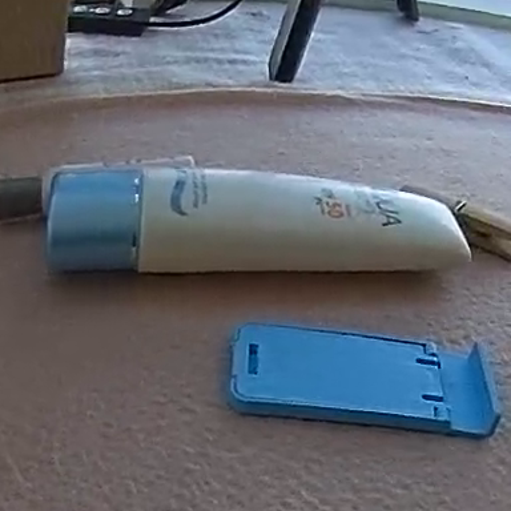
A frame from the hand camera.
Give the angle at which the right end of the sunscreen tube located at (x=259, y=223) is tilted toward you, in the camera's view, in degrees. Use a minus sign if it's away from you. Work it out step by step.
Ends: right (x=472, y=242); left (x=45, y=223)
Axis, left to right (right, down, forward): [0.98, 0.06, 0.21]
Result: -13

